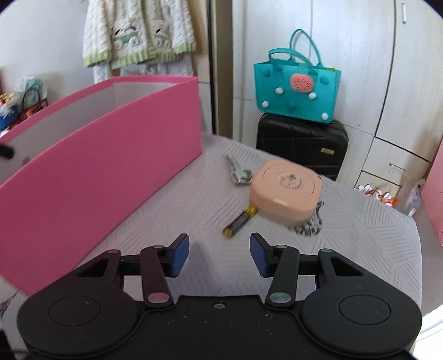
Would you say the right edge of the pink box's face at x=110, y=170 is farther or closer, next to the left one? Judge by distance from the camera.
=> Farther.
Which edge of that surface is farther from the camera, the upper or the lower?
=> Lower.
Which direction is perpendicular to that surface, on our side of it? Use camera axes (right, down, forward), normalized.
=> [0.85, 0.34, -0.41]
